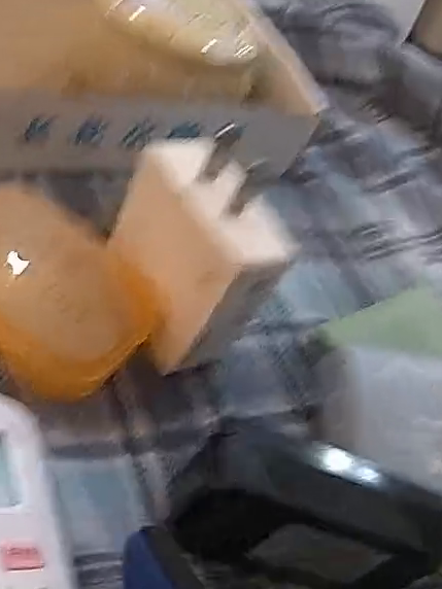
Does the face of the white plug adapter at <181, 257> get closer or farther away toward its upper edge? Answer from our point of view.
Closer.
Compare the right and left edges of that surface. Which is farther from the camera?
Left.
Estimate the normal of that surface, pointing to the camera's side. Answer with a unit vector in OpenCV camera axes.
x=-0.70, y=0.20, z=-0.69
